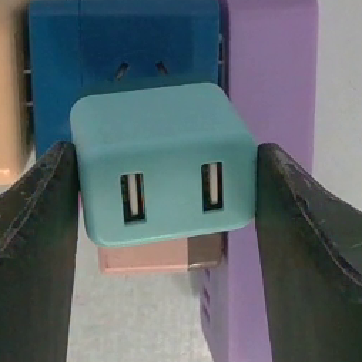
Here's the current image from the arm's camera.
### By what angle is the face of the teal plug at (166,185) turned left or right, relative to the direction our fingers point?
9 degrees right

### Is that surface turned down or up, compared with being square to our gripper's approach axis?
up

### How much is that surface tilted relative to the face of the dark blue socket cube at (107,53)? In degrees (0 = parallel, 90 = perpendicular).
0 degrees

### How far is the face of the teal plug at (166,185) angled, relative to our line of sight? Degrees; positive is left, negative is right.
-7

